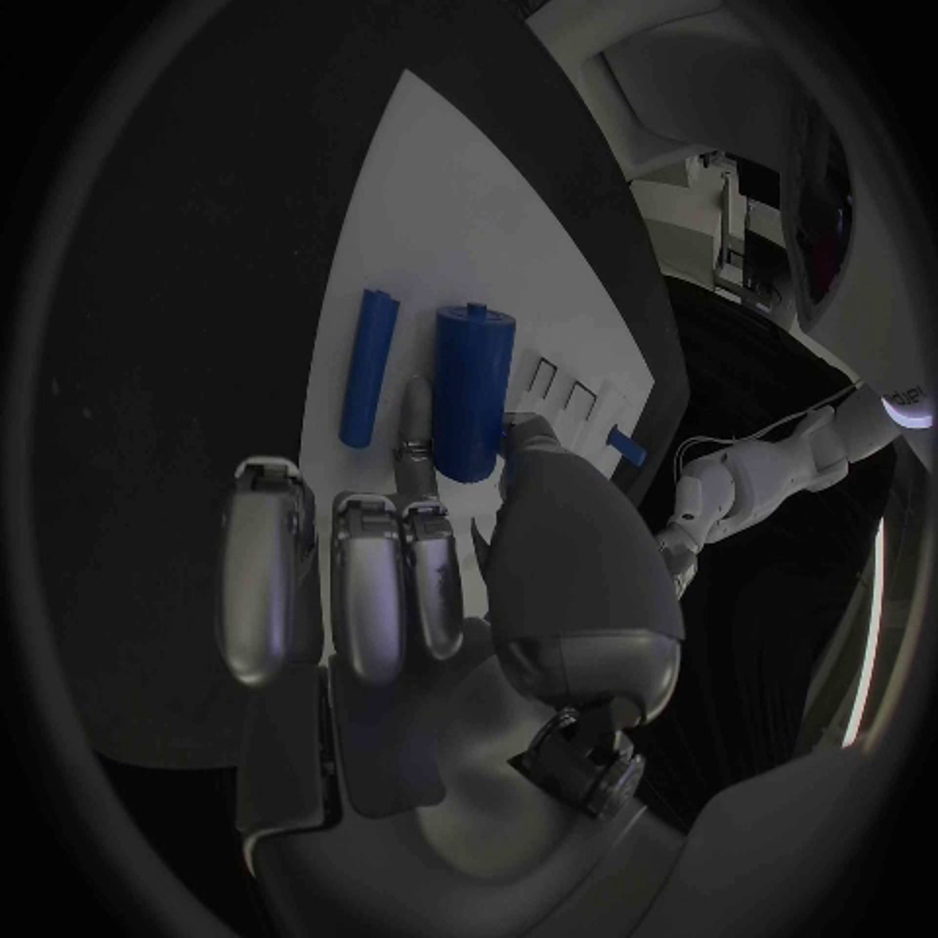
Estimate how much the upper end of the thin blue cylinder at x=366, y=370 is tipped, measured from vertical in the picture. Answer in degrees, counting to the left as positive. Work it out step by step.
Ends: upper x=384, y=292; lower x=353, y=448
Result: -11
